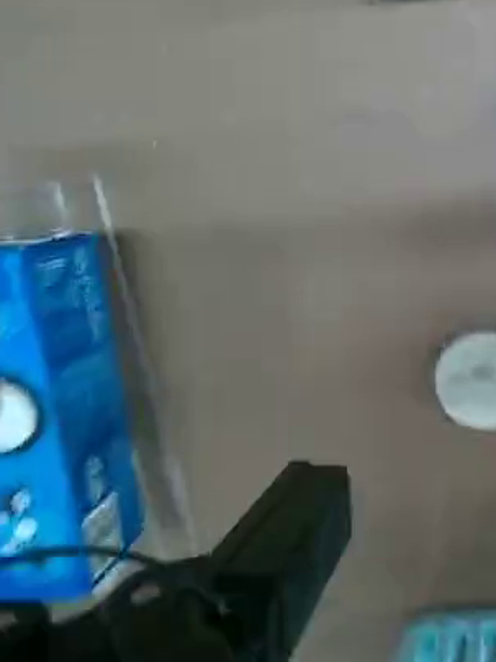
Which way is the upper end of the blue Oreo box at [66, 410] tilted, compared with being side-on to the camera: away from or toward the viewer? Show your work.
Ends: upper [41, 234]; lower [92, 594]
Axis, lower to upper (right, down, forward): x=-0.10, y=-0.97, z=-0.22
Result: Toward.
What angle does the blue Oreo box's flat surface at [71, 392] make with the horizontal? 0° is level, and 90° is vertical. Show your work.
Normal (right, down, forward): x=0.94, y=-0.05, z=-0.35
Up: x=-0.37, y=0.28, z=-0.89
Result: 87°.
